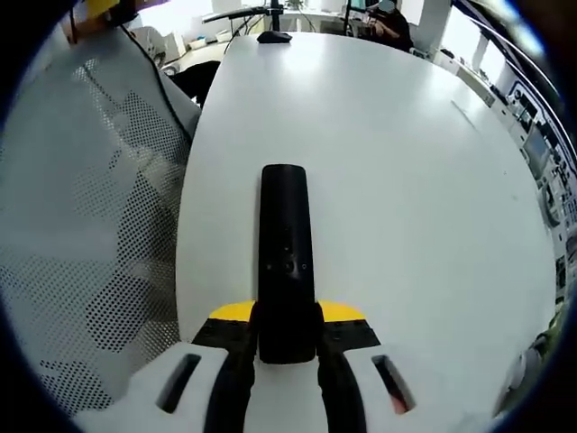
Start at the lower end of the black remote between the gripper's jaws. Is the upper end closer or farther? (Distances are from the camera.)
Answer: Farther.
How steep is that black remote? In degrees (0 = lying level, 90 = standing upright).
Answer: 1 degree.
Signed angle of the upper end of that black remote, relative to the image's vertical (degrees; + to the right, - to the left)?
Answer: -1
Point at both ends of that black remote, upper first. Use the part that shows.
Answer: <284, 165> and <288, 363>
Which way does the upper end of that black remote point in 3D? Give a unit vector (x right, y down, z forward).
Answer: (-0.02, -0.91, 0.42)
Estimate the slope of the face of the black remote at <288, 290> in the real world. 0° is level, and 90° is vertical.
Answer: 1 degree.
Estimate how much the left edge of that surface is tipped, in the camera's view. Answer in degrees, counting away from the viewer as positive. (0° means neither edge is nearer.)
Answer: -1
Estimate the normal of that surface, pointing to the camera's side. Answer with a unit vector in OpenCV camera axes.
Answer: (0.01, -0.43, -0.90)
